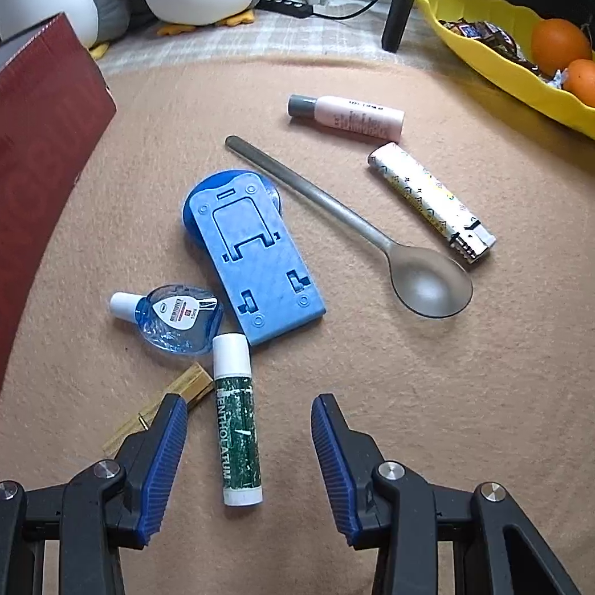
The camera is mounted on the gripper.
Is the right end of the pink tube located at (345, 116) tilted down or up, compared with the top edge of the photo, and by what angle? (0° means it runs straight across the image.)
Down by 11°.

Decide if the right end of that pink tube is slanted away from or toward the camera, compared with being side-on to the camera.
Toward the camera.

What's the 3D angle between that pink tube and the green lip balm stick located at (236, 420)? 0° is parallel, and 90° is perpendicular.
60°.

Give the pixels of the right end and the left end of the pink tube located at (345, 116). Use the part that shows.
(403, 129) and (287, 106)

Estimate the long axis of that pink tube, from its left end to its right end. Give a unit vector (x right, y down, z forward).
x=0.92, y=0.32, z=-0.22

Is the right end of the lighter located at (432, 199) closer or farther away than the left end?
Closer.

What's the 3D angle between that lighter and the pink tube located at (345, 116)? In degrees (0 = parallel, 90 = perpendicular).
33°.

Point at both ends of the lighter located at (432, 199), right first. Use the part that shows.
(484, 256) and (374, 147)

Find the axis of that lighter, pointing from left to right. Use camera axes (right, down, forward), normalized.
x=0.58, y=0.75, z=-0.31

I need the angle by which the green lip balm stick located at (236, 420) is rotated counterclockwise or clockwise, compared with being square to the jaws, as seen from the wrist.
Counterclockwise by 6°.

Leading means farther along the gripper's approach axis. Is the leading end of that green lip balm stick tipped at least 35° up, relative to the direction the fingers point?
Yes.

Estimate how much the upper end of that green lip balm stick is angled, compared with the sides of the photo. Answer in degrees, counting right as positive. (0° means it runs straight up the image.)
-4

